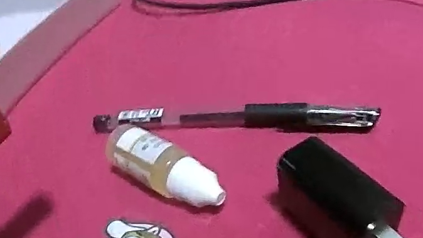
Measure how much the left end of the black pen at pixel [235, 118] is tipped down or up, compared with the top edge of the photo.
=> 1 deg down
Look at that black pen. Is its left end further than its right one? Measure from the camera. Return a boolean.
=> True
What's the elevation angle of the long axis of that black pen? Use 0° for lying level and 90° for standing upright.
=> 0 deg
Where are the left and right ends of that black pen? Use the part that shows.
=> [92, 124] and [380, 121]
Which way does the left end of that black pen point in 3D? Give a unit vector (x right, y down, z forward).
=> [-0.96, 0.01, 0.28]
